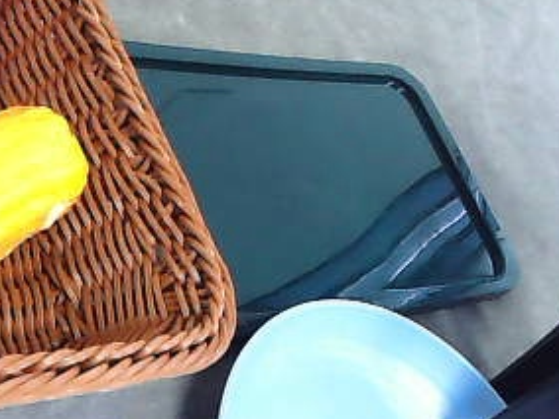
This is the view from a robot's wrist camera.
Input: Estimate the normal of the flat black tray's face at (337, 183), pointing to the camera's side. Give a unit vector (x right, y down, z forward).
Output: (0.58, -0.56, -0.59)
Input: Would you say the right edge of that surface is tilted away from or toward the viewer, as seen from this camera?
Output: Away from the viewer.
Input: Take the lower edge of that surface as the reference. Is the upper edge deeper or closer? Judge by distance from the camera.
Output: Deeper.
